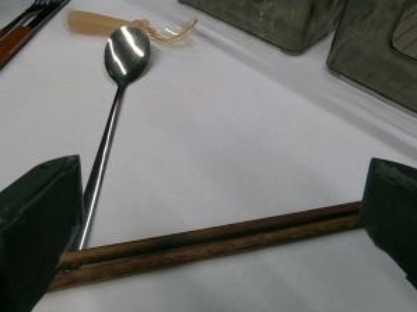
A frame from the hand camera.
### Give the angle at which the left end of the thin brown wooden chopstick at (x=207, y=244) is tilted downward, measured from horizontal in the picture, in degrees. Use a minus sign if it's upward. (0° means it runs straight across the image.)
11

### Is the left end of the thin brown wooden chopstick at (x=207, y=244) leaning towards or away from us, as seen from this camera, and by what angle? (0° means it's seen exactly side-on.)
2 degrees towards

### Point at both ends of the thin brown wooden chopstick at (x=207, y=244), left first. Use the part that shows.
(x=48, y=274) and (x=363, y=213)

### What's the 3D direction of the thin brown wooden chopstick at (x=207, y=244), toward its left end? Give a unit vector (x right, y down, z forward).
[-0.98, 0.18, -0.09]

